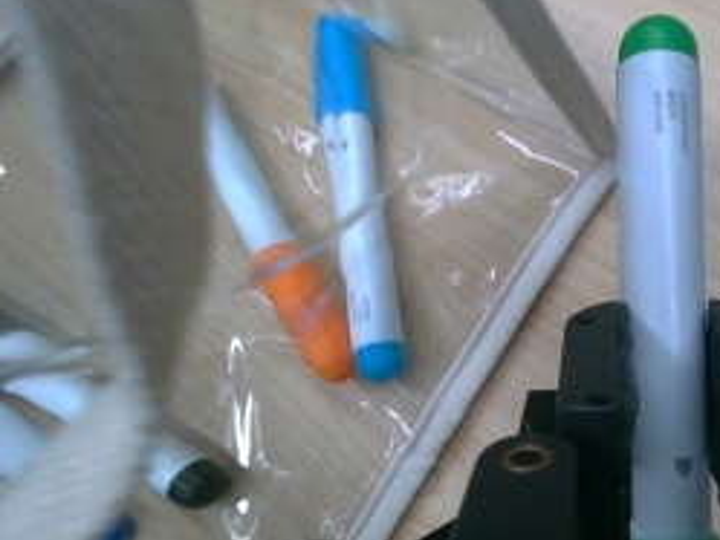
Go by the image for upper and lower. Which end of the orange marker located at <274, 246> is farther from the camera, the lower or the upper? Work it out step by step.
Ends: lower <342, 380>; upper <198, 93>
Axis, upper to lower (right, down, forward): [0.39, 0.77, -0.51]
Result: the upper end
